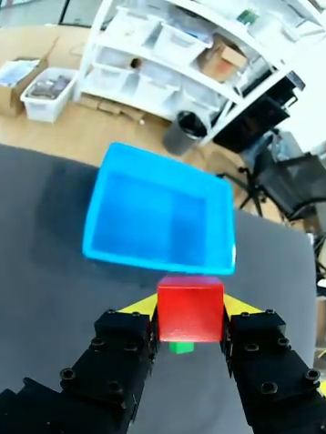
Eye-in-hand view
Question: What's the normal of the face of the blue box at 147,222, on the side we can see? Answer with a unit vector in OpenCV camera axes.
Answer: x=0.41, y=-0.28, z=-0.87

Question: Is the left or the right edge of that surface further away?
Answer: Right

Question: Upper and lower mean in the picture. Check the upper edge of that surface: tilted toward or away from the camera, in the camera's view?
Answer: Away

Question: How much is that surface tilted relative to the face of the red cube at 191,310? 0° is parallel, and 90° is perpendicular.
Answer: 33°

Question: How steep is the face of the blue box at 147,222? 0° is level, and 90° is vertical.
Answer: 2°

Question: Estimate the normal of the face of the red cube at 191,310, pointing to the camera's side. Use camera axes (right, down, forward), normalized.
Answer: x=-0.12, y=-0.13, z=-0.98

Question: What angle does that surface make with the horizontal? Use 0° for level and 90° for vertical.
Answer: 33°

